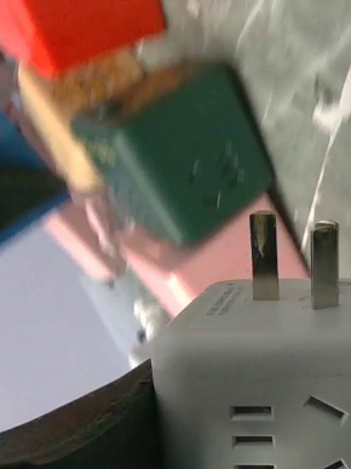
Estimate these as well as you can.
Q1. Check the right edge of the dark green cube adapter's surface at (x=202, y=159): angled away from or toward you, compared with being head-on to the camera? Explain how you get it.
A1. Normal (right, down, forward): [0.42, 0.17, -0.89]
Result: Away from me.

